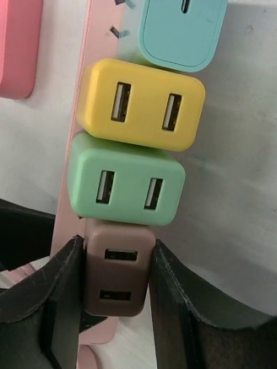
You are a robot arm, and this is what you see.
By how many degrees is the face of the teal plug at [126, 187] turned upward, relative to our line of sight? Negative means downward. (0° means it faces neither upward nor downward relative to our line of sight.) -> -18
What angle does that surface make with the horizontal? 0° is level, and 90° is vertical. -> 46 degrees
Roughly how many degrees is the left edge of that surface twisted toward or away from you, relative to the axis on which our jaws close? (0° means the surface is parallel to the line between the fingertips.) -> 6 degrees toward me
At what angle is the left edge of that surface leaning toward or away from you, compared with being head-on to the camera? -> 7 degrees toward me
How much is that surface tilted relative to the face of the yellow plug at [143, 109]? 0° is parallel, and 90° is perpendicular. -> 2 degrees
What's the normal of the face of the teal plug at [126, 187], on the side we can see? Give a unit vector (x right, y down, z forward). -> [0.15, 0.30, -0.94]
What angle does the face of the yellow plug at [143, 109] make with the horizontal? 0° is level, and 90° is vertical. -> 46 degrees
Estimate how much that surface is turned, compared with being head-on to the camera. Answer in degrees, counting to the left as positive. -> -10
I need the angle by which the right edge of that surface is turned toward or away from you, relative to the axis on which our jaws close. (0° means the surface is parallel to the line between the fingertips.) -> 6 degrees away from me
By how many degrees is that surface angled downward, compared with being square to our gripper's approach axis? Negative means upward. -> -31
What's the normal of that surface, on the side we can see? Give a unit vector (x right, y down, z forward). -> [0.16, 0.27, -0.95]
